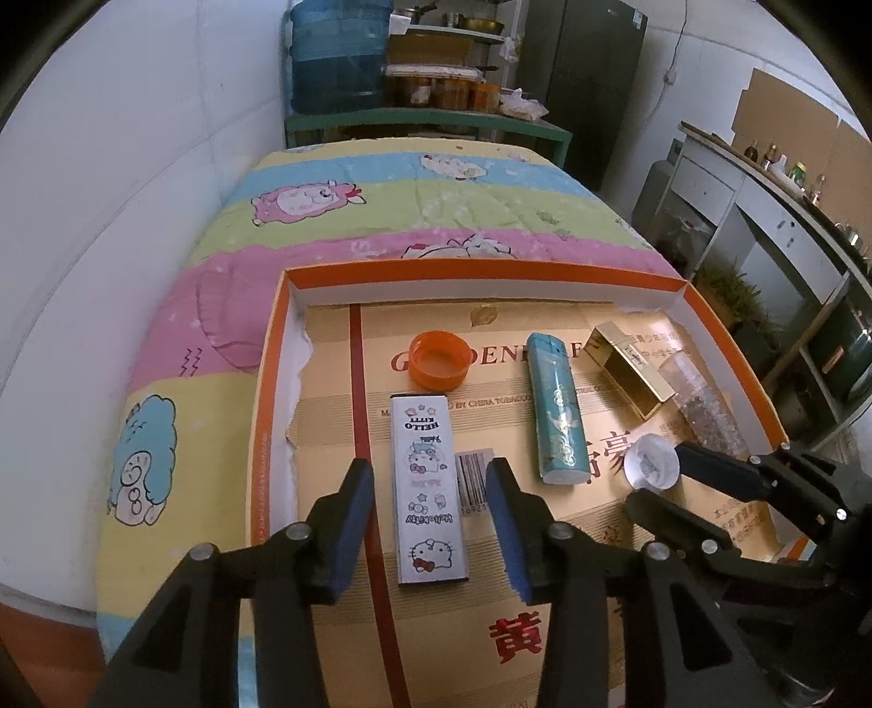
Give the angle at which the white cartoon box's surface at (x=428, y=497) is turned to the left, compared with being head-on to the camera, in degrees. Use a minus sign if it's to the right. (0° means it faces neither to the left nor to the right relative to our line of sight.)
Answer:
-7
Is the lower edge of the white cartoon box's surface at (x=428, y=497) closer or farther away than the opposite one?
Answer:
Closer.
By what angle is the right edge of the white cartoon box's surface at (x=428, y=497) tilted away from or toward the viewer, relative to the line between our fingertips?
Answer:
6 deg away from the viewer.
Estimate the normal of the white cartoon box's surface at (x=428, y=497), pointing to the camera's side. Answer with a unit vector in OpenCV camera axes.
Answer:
[0.13, -0.63, -0.76]
